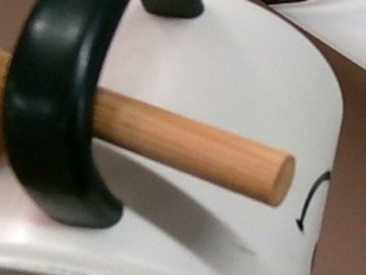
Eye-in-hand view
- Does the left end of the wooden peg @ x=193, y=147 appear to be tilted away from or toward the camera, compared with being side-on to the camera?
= away
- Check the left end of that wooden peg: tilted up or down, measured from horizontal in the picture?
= up
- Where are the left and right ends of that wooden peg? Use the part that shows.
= x=90, y=105 and x=290, y=186
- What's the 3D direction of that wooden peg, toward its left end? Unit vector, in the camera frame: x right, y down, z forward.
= (-0.84, -0.34, 0.41)
